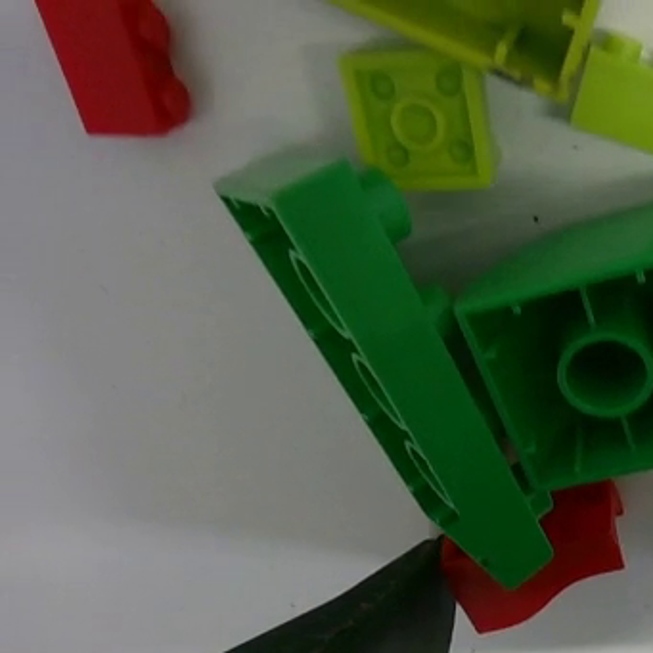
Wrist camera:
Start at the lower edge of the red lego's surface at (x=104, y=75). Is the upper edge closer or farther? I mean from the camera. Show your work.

Normal (right, down, forward): (-0.28, 0.45, -0.85)
Result: Closer.

